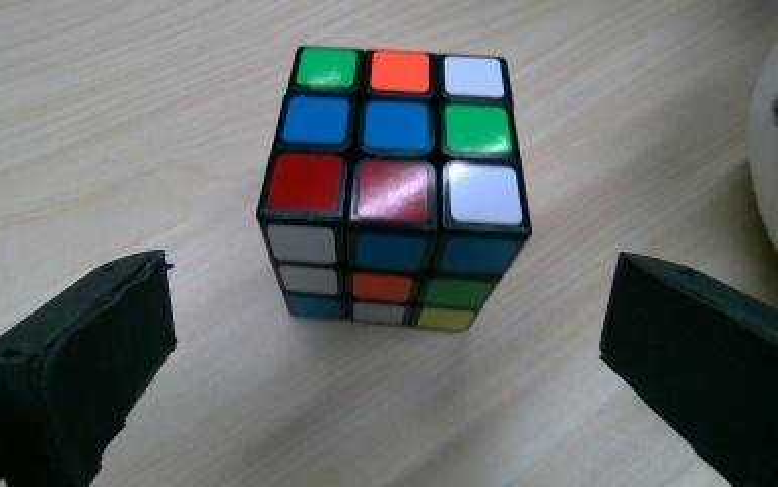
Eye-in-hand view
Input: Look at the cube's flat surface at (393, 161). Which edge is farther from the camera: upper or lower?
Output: the upper edge
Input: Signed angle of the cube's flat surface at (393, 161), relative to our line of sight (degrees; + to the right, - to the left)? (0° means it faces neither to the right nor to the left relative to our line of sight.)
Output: 5
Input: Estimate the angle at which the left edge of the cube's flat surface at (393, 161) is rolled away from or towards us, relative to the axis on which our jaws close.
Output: away from us by 1 degree
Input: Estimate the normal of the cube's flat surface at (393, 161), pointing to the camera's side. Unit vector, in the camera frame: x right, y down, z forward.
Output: x=0.07, y=-0.49, z=-0.87
